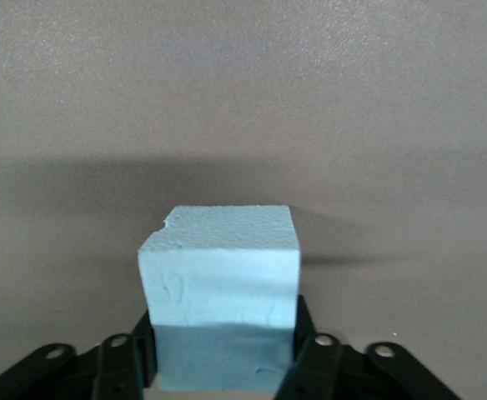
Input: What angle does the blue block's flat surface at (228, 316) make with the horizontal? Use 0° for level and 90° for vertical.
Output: 1°.
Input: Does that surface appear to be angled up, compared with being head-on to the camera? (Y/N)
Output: N
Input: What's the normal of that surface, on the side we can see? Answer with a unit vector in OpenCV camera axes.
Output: x=-0.04, y=0.29, z=-0.96
